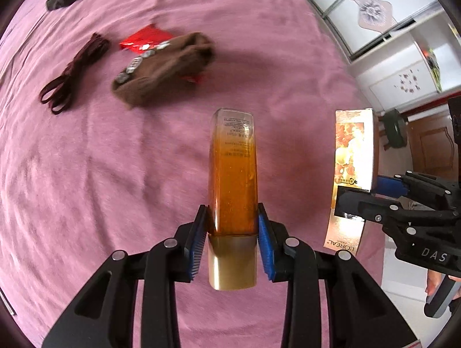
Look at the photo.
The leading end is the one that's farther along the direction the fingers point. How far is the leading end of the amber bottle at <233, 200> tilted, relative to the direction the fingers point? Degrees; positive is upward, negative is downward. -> 61
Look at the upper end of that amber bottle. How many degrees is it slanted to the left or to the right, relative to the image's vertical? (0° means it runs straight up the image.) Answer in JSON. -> {"direction": "none", "degrees": 0}
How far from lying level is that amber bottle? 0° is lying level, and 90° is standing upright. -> 6 deg
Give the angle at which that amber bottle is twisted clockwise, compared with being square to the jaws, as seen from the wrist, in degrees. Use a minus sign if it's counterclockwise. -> 0
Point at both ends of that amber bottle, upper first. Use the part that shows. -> <233, 108> and <232, 290>
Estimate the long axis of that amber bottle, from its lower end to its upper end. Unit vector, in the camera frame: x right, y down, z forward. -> [0.01, -0.98, 0.20]
